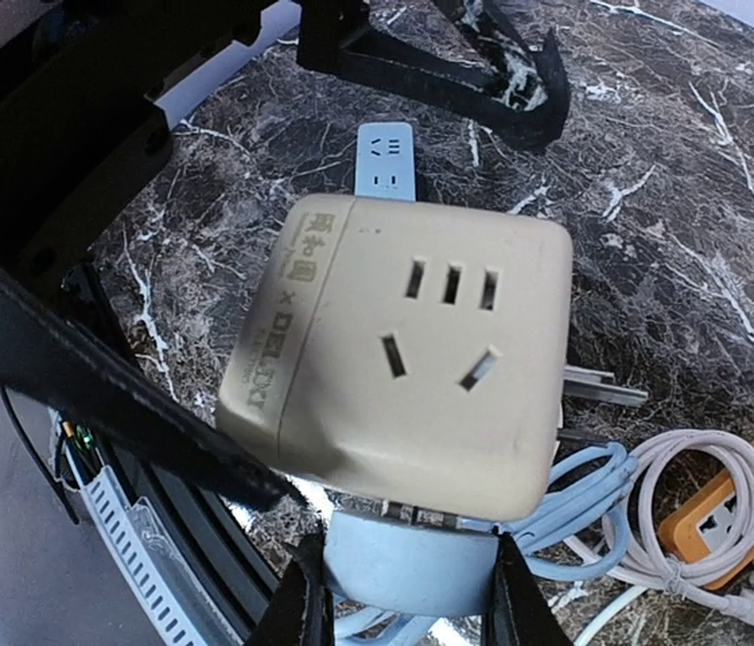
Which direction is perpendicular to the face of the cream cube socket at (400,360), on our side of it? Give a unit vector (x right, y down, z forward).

(-0.17, -0.41, -0.90)

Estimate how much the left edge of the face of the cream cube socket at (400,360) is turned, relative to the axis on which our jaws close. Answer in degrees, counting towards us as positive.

-4

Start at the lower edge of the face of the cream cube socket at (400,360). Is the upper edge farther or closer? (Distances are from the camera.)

farther

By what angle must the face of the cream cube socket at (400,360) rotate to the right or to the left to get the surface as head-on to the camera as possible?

turn it to the right by 7°

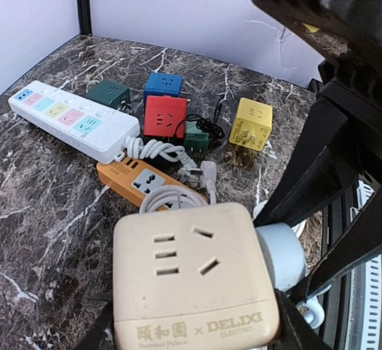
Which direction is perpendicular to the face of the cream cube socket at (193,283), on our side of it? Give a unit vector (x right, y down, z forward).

(-0.02, -0.69, -0.72)

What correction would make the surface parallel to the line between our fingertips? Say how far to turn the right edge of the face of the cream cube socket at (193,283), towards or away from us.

turn it towards us by 1°

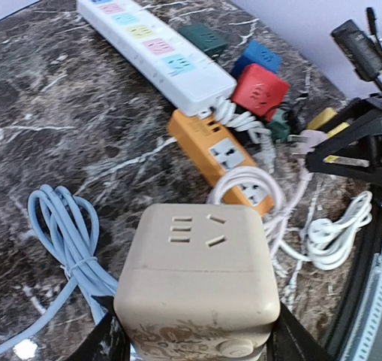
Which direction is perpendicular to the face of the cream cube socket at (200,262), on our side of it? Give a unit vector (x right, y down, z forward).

(-0.02, -0.86, -0.51)

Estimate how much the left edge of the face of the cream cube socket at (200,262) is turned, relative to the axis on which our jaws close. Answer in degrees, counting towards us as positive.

1

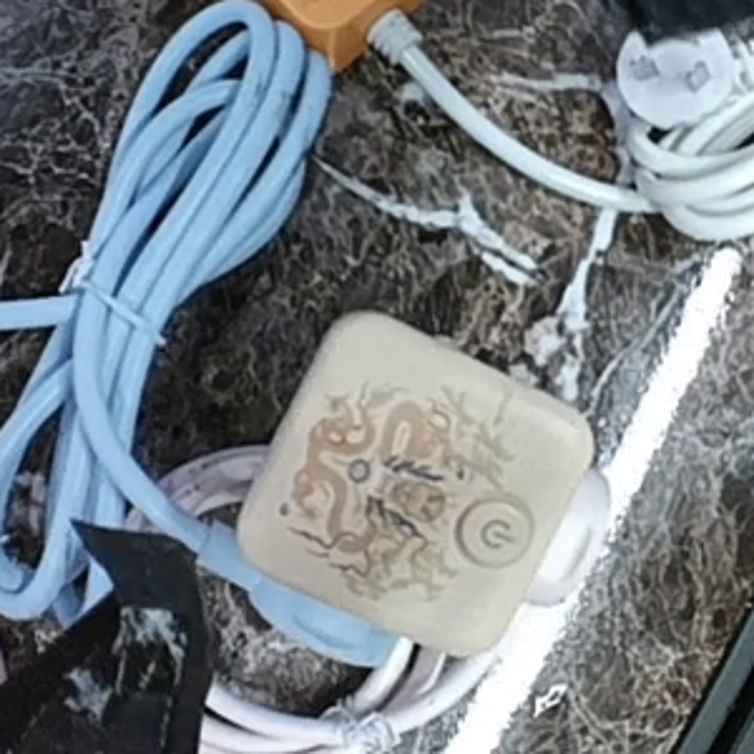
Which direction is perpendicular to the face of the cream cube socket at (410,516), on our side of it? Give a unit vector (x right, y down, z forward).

(0.04, 0.07, -1.00)

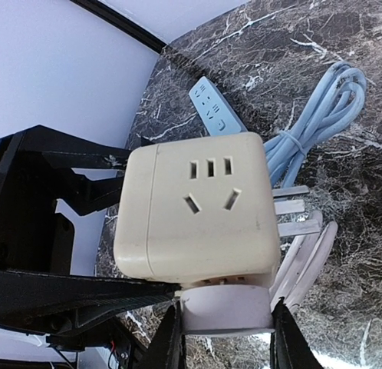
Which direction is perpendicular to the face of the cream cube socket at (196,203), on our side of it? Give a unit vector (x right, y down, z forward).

(-0.22, -0.55, -0.81)

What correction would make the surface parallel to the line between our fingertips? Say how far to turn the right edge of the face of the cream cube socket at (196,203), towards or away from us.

turn it away from us by 4°

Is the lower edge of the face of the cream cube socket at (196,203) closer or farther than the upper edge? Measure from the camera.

closer

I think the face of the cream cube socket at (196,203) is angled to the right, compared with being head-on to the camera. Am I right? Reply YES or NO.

NO

